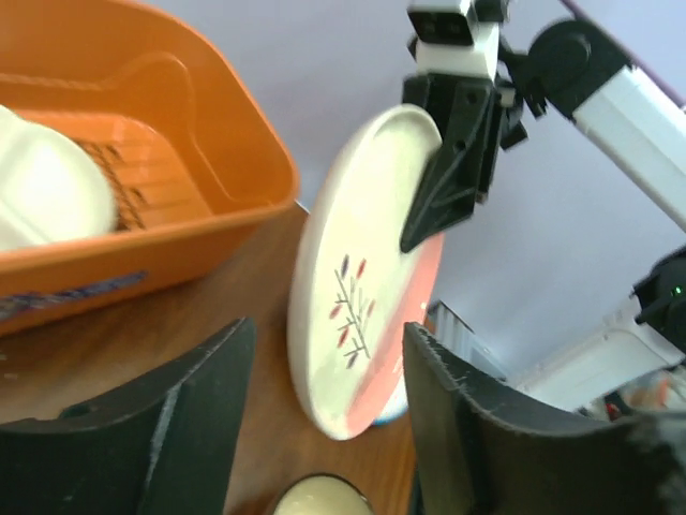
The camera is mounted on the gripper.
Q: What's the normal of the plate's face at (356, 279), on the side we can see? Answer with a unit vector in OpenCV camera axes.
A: x=0.87, y=0.20, z=-0.45
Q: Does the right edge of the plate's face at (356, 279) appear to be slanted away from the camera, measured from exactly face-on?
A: yes
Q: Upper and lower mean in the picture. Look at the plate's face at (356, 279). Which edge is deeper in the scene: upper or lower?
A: the lower edge
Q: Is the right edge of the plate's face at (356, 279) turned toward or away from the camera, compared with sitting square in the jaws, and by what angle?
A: away from the camera by 61 deg
